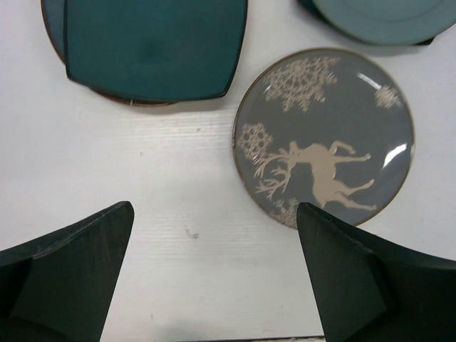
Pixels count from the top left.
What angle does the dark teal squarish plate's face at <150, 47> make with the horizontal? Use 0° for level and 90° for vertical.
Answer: 3°
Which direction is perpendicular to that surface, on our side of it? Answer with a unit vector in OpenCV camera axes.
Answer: (0.04, 0.01, -1.00)
